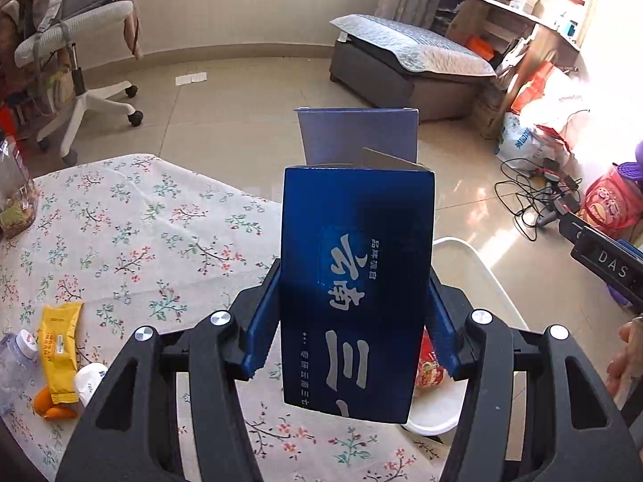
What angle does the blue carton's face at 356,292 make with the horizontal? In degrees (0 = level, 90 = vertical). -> 45 degrees
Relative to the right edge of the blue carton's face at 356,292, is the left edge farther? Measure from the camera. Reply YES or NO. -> YES
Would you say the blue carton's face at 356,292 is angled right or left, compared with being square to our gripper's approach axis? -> left
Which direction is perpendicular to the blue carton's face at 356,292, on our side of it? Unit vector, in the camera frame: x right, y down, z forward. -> [-0.27, 0.06, -0.96]
